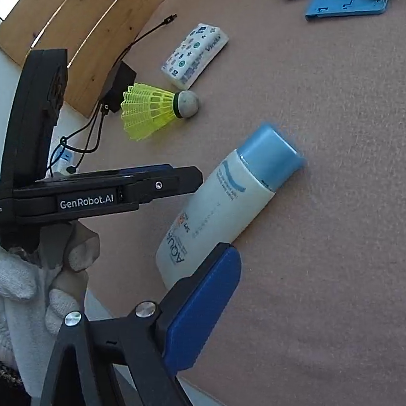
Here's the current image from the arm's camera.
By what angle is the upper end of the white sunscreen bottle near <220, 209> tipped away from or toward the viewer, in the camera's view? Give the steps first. Ends: upper <287, 141>; lower <158, 279>
Axis, lower to upper (right, down, forward): (0.65, -0.68, -0.35)
Result: 21° toward the viewer
